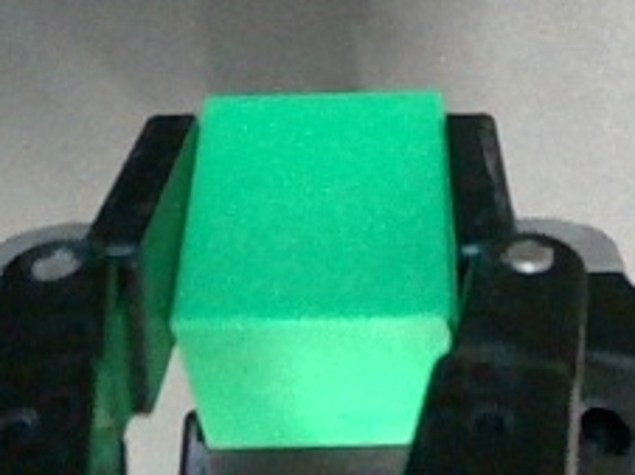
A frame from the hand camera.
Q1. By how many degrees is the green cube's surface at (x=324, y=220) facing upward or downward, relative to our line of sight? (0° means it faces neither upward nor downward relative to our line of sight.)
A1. 31 degrees up

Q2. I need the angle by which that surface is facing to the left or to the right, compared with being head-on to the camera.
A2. 5 degrees left

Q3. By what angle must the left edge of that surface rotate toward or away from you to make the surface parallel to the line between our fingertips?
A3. Turn it 1 degree toward me

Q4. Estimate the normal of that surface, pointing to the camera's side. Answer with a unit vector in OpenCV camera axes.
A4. (-0.08, -0.50, -0.86)

